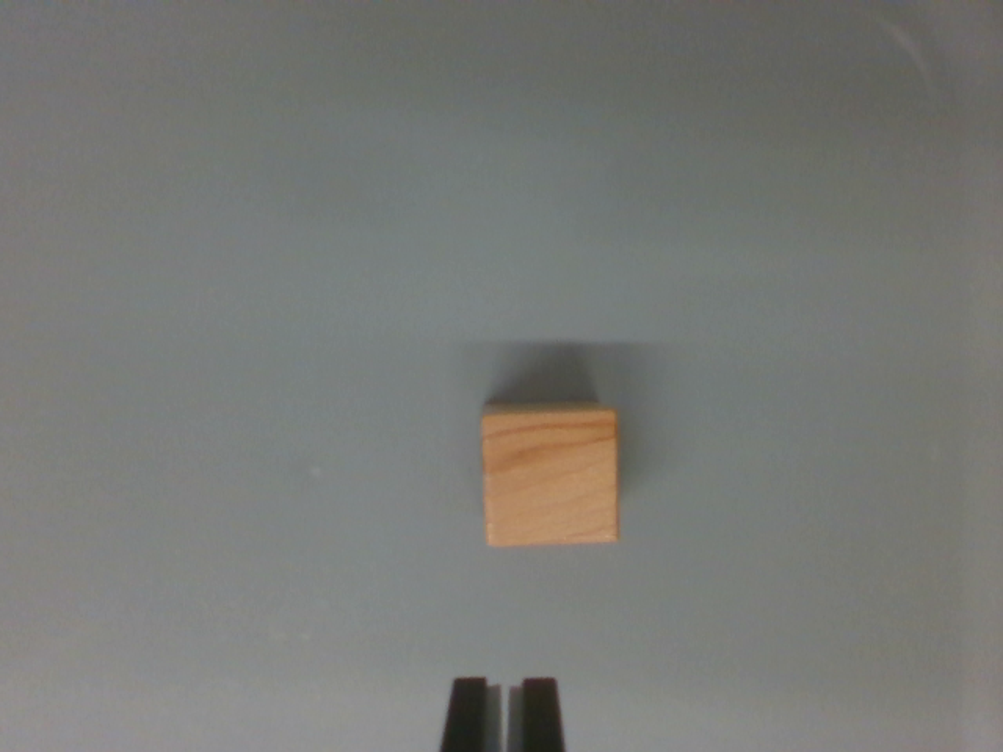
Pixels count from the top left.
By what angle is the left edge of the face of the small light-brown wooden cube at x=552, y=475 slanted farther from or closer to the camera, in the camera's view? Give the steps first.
Normal (right, down, forward): (0.02, 0.05, -1.00)
Result: 4° closer to the camera

